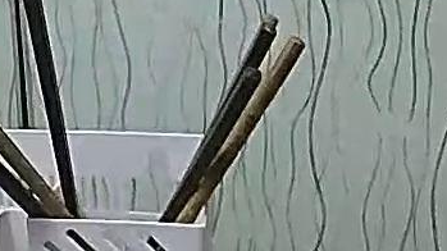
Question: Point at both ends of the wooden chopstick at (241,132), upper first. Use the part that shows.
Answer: (299,37) and (181,227)

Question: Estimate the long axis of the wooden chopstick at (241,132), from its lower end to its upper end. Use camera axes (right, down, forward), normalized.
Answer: [0.49, -0.78, -0.39]

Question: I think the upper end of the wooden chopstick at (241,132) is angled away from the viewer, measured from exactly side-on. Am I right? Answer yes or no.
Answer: no

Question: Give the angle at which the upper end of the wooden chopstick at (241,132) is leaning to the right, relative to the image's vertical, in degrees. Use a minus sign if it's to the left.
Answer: 32

